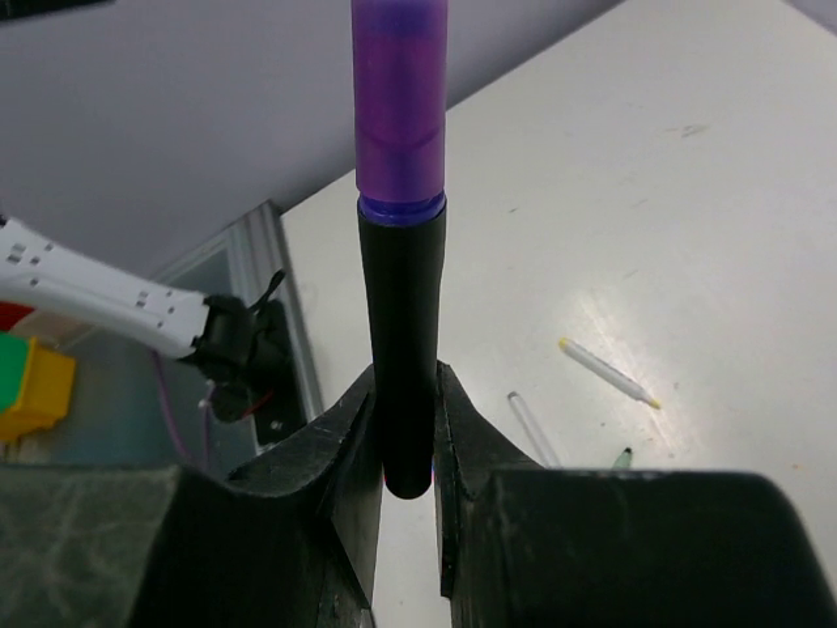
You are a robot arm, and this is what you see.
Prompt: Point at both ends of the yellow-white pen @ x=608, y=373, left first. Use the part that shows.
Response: x=559, y=341 and x=660, y=407

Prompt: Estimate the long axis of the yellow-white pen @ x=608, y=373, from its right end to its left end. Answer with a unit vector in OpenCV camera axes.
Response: [-0.66, -0.49, 0.57]

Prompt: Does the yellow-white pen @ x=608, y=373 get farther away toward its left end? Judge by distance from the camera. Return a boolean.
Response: true

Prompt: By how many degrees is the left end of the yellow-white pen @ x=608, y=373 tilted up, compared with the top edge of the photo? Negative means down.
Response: 33

